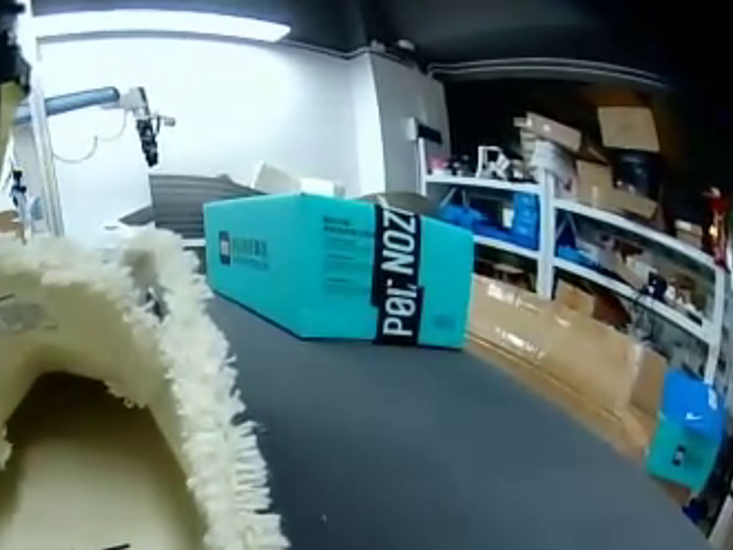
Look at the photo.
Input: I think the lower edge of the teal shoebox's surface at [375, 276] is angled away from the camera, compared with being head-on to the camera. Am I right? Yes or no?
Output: yes
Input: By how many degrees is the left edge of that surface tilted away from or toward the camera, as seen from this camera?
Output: 34 deg toward the camera
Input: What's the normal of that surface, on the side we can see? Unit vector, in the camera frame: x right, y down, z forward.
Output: [0.54, 0.15, -0.83]
